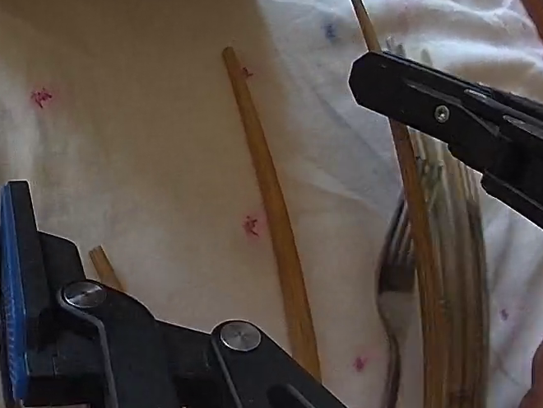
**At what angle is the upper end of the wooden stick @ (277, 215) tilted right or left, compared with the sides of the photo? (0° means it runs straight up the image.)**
14° left.

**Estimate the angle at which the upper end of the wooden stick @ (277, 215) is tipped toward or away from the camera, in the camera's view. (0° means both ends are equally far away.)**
8° away from the camera.

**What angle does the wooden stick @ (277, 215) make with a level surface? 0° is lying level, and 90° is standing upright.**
0°.

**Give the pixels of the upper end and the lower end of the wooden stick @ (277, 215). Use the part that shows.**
(226, 47) and (307, 385)

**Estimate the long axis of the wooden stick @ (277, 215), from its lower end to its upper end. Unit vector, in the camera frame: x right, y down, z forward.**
x=-0.28, y=-0.95, z=0.15

